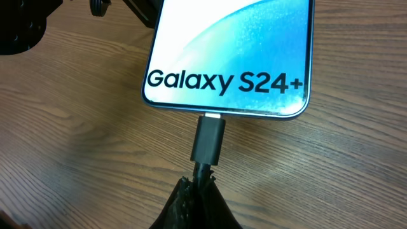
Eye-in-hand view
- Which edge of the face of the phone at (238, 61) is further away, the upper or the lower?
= upper
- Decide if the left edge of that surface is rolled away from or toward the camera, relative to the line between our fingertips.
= away
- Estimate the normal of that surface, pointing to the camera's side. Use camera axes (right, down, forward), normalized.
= [-0.24, -0.19, -0.95]
